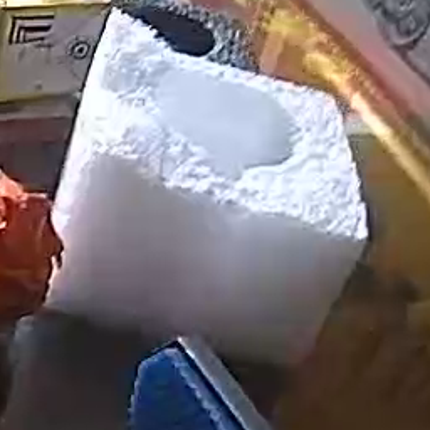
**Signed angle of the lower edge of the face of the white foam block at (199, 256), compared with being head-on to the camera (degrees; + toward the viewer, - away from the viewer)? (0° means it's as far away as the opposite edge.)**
-34

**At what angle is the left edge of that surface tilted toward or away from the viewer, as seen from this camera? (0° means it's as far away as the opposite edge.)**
Toward by 3°.

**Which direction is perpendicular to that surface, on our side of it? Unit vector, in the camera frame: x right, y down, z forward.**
(0.06, 0.53, -0.85)

